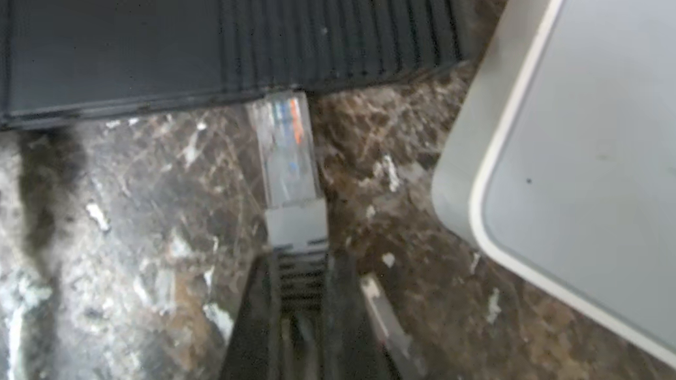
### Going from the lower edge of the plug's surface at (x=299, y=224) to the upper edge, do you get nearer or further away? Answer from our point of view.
nearer

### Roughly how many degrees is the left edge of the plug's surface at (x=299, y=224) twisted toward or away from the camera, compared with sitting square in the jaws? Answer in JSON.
{"direction": "none", "degrees": 0}

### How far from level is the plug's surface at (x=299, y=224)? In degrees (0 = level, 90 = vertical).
6°

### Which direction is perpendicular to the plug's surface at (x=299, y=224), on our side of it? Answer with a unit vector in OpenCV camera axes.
(0.08, 0.14, -0.99)

